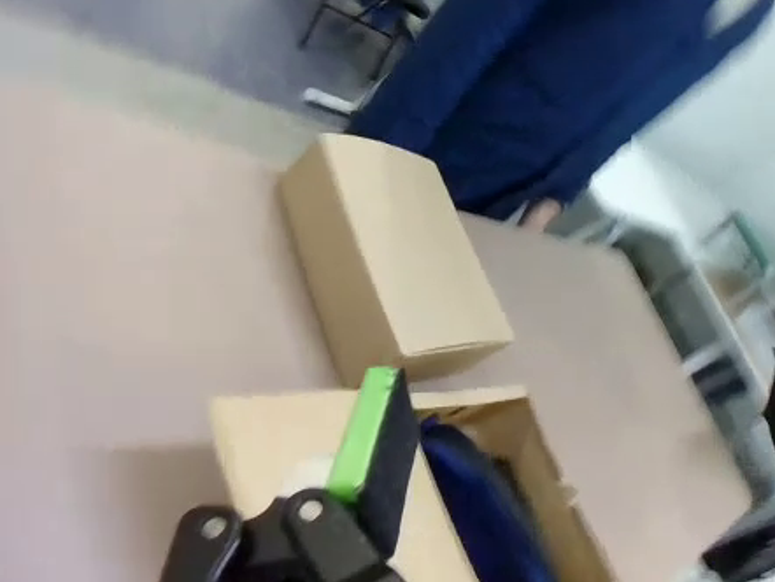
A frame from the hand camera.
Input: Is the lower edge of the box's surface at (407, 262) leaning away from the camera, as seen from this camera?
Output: No.
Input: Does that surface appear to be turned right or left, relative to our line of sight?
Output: Right.
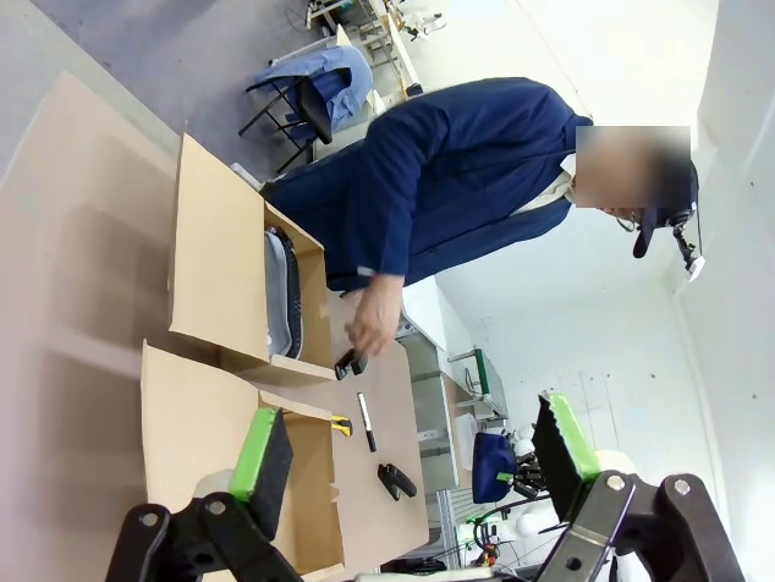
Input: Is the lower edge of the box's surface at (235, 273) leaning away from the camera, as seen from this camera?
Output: No.
